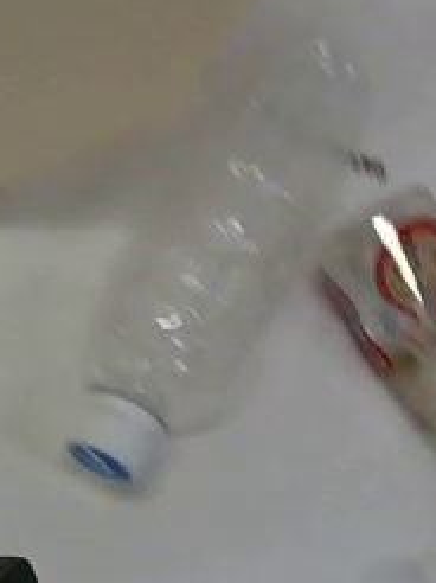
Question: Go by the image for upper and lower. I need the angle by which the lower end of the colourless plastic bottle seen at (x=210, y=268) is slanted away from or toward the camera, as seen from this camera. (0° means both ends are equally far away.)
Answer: 38° toward the camera

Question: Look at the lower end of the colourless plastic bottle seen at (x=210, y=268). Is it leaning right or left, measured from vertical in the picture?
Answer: left

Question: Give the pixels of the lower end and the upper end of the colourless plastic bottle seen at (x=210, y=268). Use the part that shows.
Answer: (x=94, y=474) and (x=334, y=49)

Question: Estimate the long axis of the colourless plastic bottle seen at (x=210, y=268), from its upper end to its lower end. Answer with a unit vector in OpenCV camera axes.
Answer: x=-0.41, y=0.72, z=-0.56

